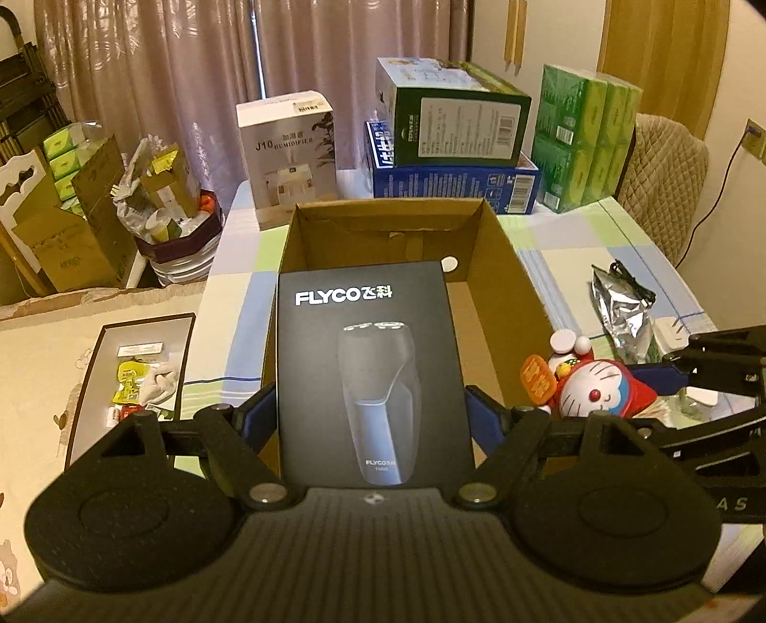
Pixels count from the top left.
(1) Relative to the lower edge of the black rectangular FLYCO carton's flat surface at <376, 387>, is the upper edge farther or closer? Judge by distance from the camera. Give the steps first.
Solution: Normal (right, down, forward): (0.02, -0.40, -0.91)
Result: farther
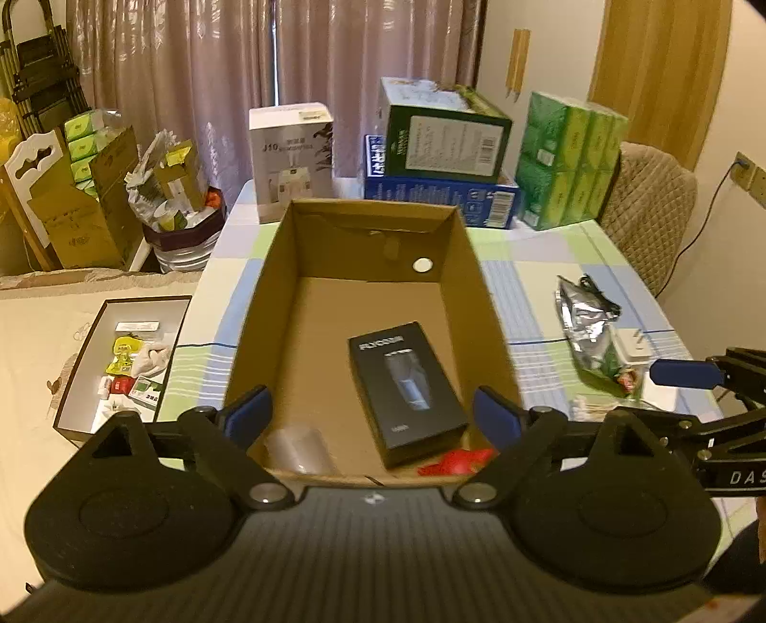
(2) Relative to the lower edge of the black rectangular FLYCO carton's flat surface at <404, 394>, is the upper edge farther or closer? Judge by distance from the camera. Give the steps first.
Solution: Normal (right, down, forward): (0.06, -0.67, -0.74)
Result: farther
